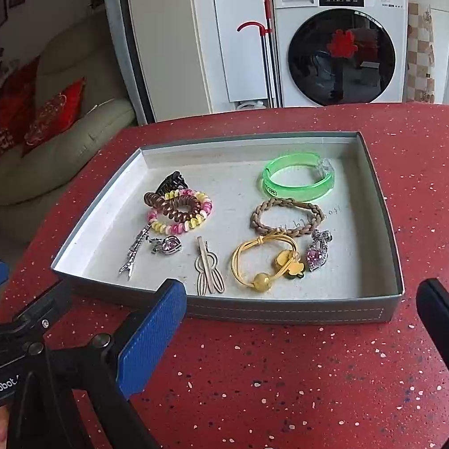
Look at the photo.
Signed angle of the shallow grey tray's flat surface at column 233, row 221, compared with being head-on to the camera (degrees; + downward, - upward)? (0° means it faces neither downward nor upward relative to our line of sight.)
-47

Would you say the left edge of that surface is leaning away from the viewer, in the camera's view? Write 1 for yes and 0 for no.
1

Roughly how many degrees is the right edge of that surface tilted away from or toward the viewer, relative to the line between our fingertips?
4 degrees toward.

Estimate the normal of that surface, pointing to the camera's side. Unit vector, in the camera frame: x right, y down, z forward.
[-0.25, -0.70, -0.67]

